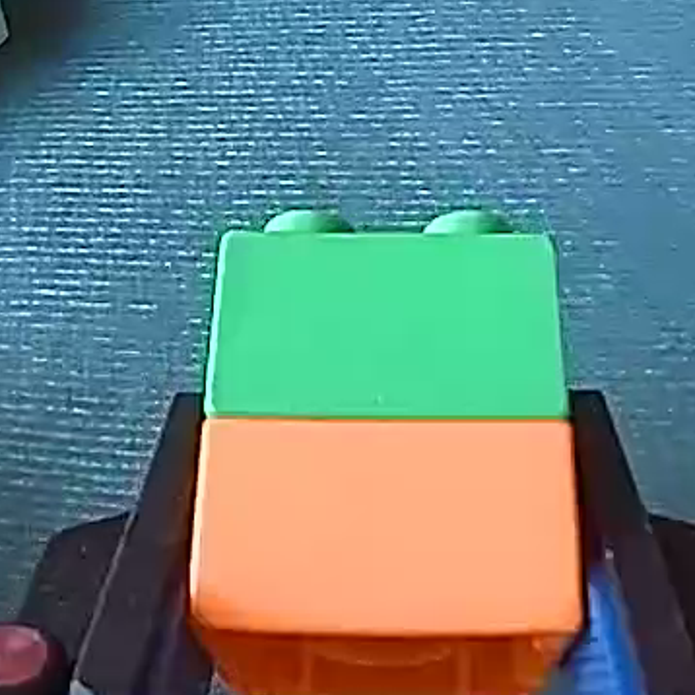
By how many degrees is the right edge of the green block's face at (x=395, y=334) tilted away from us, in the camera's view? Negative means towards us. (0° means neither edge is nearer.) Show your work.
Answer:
Normal (right, down, forward): (-0.03, -0.43, -0.90)
Result: 0
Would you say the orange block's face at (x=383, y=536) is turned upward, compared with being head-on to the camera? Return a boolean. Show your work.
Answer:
Normal (right, down, forward): (-0.05, -0.45, -0.89)
Result: true
